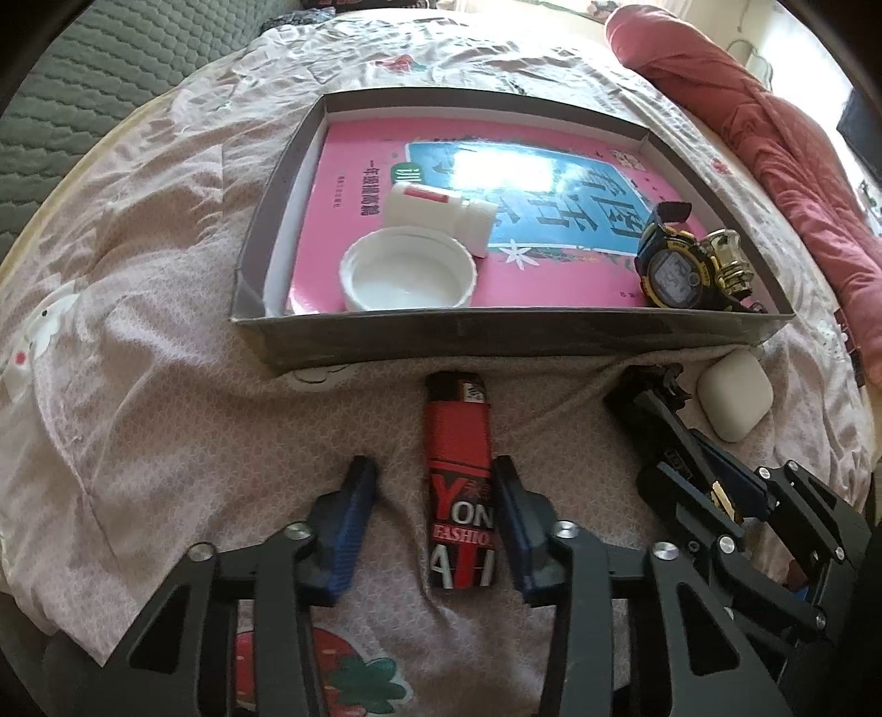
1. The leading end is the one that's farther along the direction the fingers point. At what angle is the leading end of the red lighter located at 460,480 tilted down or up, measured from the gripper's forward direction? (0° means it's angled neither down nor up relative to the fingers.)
Up by 52°
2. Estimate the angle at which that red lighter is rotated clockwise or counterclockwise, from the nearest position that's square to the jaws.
Counterclockwise by 1°
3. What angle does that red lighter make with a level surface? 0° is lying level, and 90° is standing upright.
0°
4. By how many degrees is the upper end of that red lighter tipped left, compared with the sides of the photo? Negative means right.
2
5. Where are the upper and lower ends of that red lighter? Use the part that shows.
456,371 and 462,588
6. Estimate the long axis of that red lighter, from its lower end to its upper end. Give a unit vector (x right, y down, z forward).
x=-0.02, y=-0.90, z=0.43
